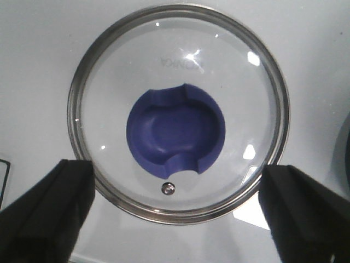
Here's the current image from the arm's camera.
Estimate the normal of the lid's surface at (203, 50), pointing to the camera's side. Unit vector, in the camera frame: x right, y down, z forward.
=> [-0.04, 0.17, -0.98]
